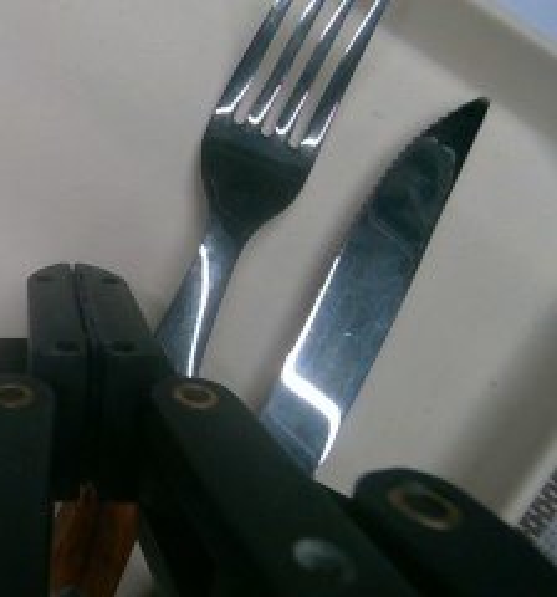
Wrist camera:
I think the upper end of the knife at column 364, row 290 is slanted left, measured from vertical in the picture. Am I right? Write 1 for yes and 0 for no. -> 0
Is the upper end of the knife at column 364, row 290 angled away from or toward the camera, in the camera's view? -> away
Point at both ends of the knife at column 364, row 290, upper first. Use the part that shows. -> column 460, row 94 and column 282, row 459
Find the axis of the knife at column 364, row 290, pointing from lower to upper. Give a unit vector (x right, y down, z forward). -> (0.40, -0.86, 0.32)
